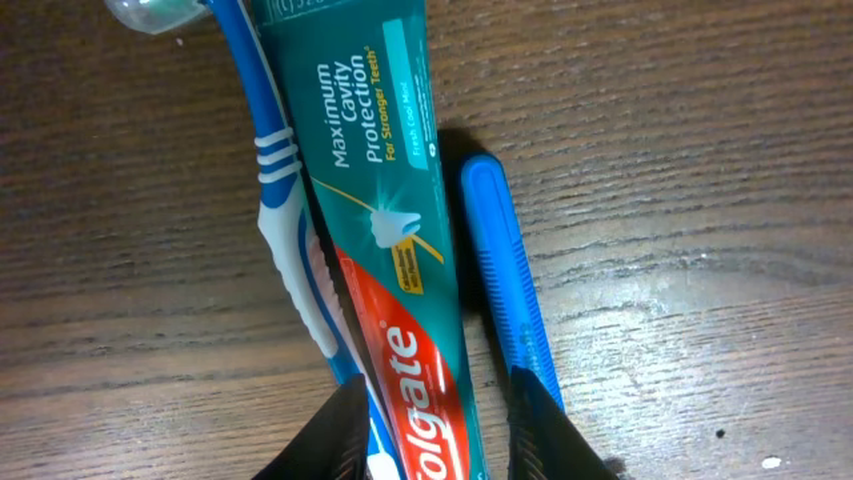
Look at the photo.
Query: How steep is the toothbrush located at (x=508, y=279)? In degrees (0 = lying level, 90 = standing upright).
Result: 3°
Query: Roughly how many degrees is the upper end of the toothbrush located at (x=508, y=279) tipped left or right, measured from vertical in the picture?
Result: left by 16°
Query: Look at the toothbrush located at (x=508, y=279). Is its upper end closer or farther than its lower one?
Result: closer
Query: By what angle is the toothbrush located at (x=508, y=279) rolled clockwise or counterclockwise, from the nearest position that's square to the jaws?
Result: counterclockwise by 18°
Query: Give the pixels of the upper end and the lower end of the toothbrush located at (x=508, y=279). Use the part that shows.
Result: (x=473, y=156) and (x=545, y=413)
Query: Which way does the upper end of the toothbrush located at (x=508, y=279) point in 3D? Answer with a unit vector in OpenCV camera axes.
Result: x=-0.30, y=-0.92, z=-0.25
